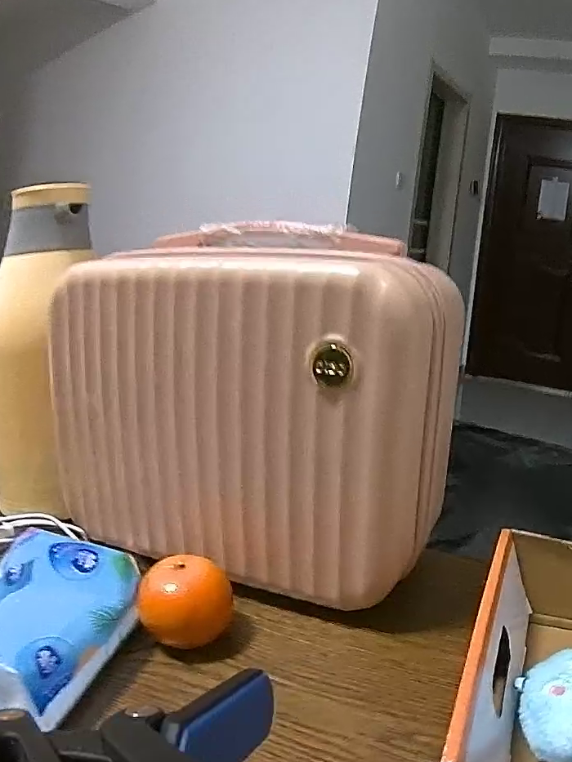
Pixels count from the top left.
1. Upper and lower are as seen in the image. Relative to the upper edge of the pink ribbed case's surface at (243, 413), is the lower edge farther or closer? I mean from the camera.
Farther.
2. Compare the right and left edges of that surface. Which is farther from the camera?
Left.
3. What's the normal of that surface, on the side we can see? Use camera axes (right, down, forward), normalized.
x=-0.47, y=0.19, z=-0.86
